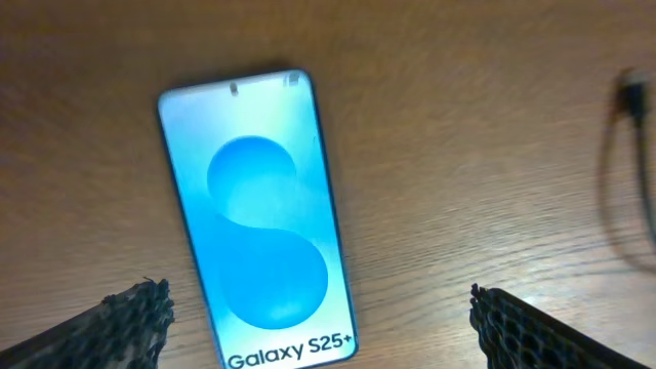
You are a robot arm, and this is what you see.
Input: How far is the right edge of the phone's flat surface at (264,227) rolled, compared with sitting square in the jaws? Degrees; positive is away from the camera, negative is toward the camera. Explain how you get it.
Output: Normal (right, down, forward): (0.10, 0.13, -0.99)
Line between the fingertips: (1.00, 0.01, 0.00)
Result: 6
